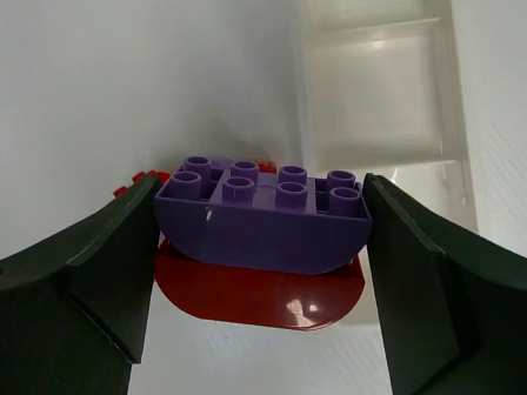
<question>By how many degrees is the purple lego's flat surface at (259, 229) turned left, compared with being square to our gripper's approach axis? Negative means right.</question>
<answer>5</answer>
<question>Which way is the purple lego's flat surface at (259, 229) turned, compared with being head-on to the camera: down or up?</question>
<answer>down</answer>
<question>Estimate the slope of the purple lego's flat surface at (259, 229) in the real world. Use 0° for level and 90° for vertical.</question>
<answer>18 degrees</answer>
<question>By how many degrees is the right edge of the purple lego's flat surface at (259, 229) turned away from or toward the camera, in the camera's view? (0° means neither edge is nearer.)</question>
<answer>6 degrees toward</answer>
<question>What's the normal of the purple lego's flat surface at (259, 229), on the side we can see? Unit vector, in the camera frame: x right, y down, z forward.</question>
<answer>(-0.08, 0.41, -0.91)</answer>
